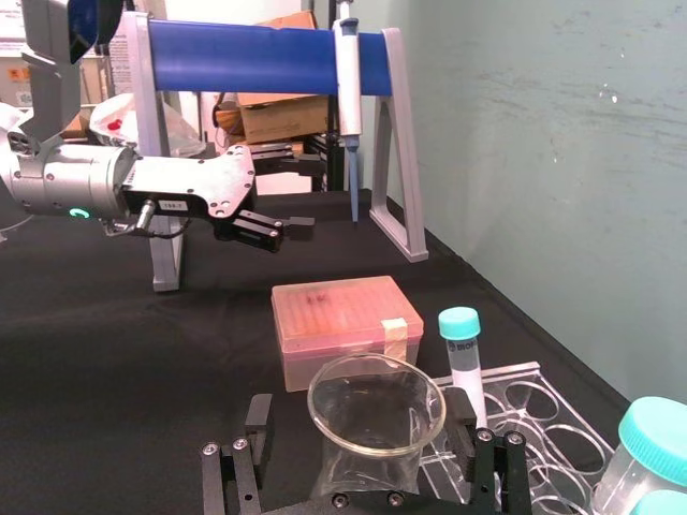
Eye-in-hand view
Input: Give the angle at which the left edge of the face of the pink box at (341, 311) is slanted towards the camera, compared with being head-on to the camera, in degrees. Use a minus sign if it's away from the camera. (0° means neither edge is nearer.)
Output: 4
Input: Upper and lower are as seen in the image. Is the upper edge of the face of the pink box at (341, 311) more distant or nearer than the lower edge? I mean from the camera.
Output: more distant
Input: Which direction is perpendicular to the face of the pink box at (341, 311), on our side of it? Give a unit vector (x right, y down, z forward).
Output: (0.04, -0.87, -0.49)
